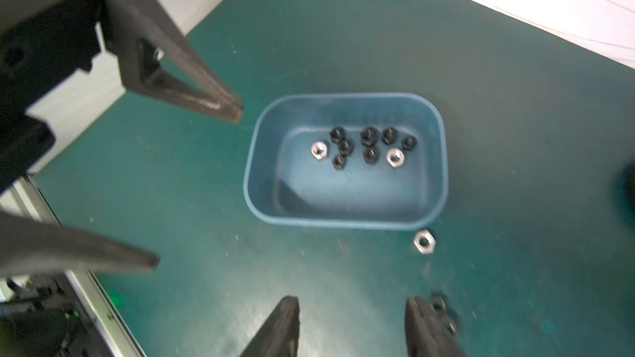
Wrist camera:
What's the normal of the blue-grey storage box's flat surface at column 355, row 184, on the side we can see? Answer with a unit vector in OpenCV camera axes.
(-0.19, -0.35, -0.92)

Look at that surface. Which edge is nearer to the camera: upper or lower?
Lower

